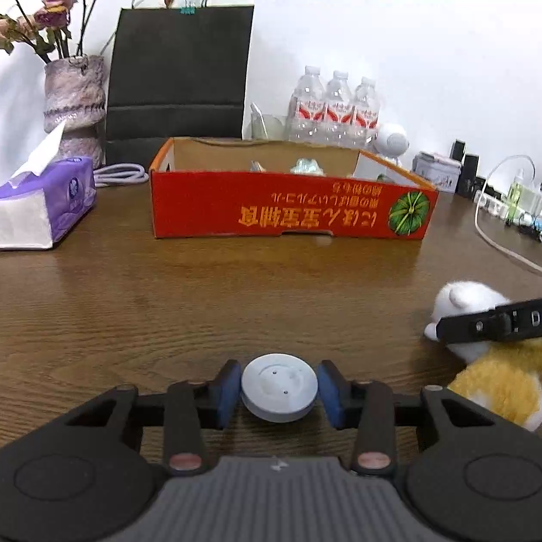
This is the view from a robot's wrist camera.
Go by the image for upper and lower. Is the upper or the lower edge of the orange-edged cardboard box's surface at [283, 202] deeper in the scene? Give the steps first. Normal (right, down, forward): (0.19, 0.55, -0.81)
Result: the lower edge
